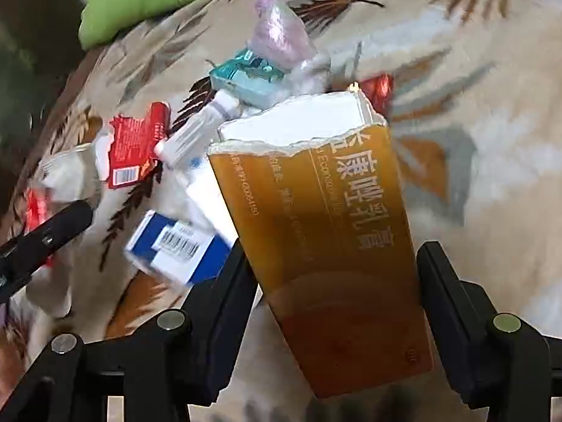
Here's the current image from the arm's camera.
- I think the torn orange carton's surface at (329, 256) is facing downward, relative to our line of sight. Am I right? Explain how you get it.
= Normal (right, down, forward): x=-0.09, y=0.43, z=-0.90
Result: Yes
